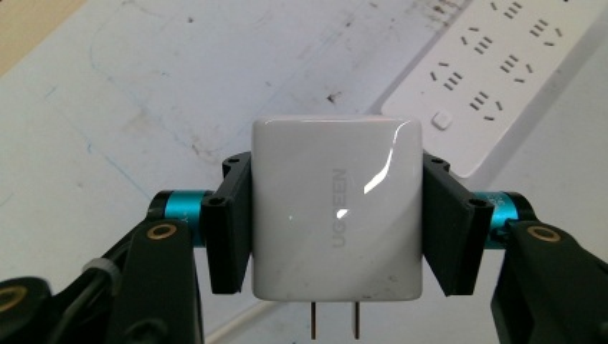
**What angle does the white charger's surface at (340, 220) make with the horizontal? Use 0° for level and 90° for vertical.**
8 degrees.

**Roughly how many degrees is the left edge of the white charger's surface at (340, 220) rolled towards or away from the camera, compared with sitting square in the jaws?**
Away from the camera by 1 degree.

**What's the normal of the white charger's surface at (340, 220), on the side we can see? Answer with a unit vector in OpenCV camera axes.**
(-0.01, -0.05, -1.00)

